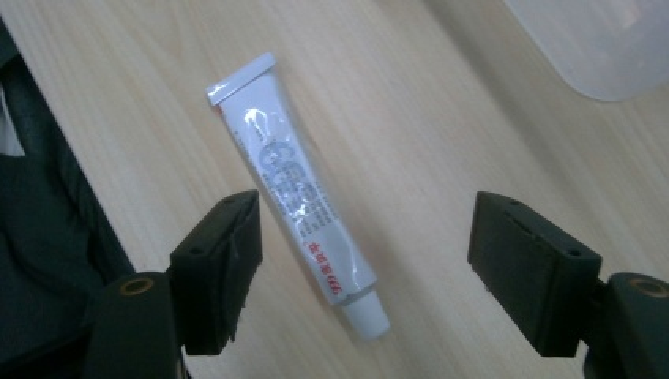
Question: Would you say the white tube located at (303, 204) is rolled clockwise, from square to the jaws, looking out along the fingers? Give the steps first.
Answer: Ends: upper (230, 70); lower (375, 337)
Axis, lower to upper (right, down, forward): [-0.49, -0.85, 0.21]
Fingers: [-0.01, -0.31, 0.95]
Result: no

